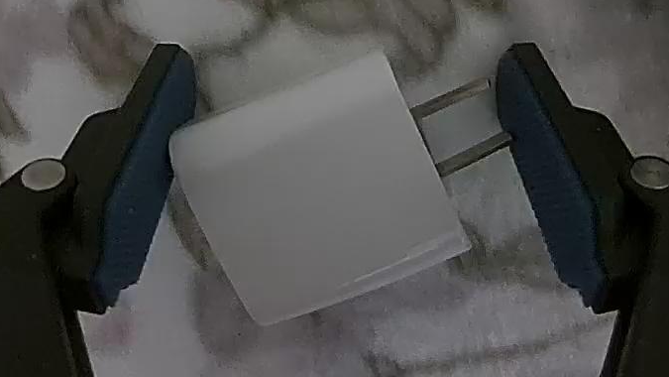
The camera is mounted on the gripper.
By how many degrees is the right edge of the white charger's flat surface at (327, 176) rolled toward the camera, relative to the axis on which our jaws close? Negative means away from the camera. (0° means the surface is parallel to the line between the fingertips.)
-5

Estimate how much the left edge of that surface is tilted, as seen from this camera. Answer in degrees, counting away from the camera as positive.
-5

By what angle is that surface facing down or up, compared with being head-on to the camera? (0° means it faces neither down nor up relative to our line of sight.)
down by 2 degrees

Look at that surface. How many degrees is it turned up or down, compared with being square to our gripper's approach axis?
up by 39 degrees

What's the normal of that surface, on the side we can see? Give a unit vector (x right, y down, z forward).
x=0.09, y=0.05, z=-0.99

